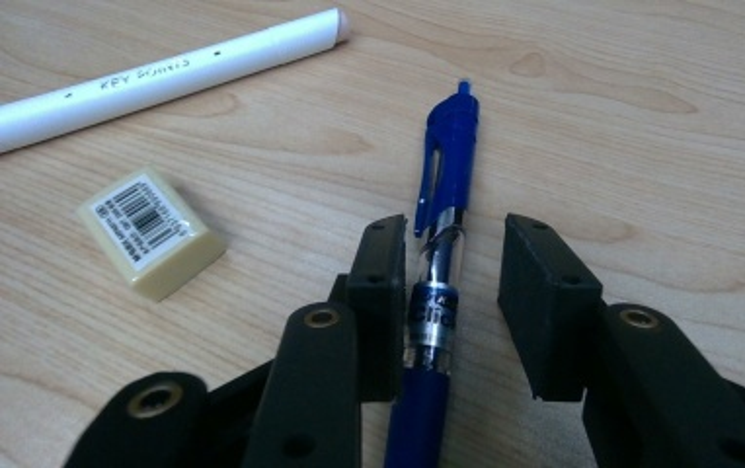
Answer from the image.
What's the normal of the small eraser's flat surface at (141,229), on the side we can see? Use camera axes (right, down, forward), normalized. x=-0.11, y=-0.48, z=-0.87
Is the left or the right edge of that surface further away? the left edge
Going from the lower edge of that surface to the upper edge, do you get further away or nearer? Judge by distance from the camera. further away
